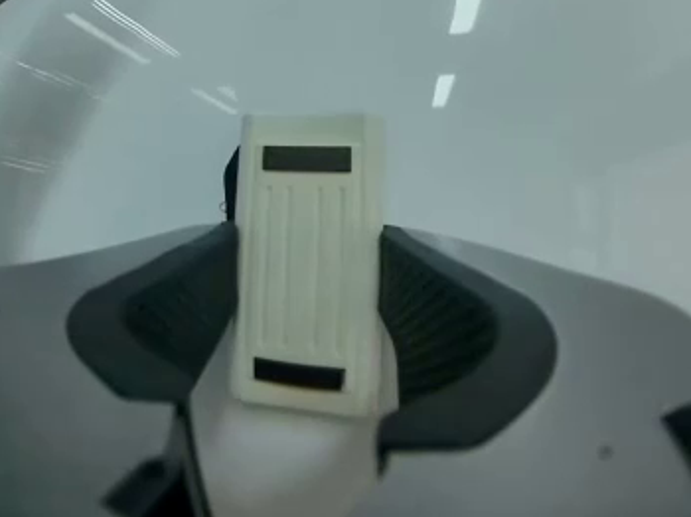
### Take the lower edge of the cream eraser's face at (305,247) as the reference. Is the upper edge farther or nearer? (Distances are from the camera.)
Nearer

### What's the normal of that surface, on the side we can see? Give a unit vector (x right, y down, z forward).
[-0.03, 0.27, -0.96]

